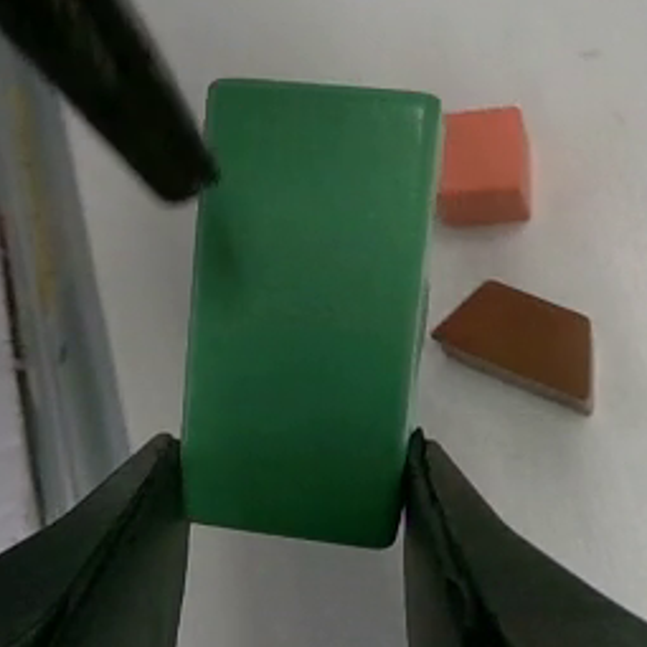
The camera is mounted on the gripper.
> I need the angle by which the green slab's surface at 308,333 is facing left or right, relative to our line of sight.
left by 7 degrees
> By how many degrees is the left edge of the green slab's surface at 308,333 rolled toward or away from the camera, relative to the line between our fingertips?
away by 5 degrees
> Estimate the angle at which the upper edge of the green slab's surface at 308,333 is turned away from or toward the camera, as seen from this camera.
toward by 4 degrees
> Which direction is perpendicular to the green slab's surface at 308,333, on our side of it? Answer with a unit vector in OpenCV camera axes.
(-0.11, 0.05, -0.99)
